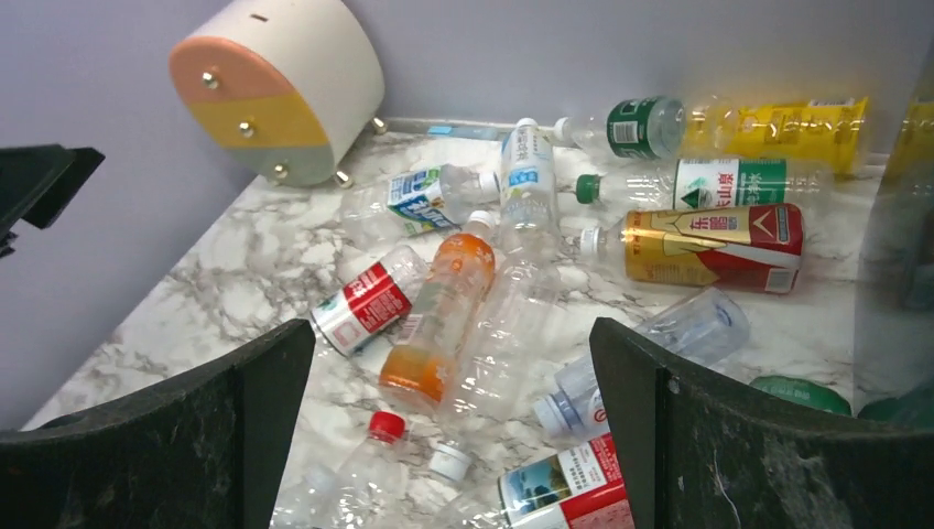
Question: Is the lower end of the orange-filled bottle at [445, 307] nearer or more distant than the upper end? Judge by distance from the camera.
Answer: Nearer

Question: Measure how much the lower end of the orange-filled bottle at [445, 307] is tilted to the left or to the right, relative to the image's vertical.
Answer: Left by 23°

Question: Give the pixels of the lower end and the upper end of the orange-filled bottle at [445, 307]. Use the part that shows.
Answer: [403, 407] and [486, 212]

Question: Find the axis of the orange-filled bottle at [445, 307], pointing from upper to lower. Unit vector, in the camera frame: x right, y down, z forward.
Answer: (-0.34, 0.79, -0.51)

